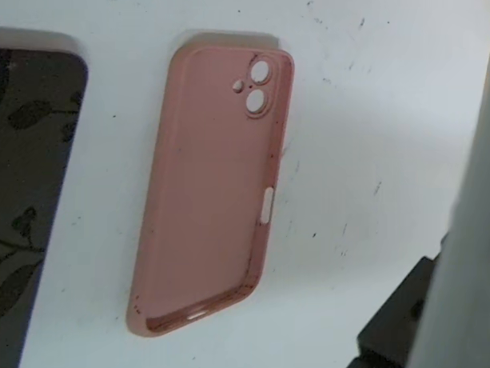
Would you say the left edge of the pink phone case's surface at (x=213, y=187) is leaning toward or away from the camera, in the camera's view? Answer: toward the camera
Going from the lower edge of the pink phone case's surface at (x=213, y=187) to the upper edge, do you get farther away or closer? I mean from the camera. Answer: closer
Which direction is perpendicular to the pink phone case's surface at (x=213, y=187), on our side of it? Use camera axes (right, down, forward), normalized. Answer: x=0.71, y=0.15, z=-0.69
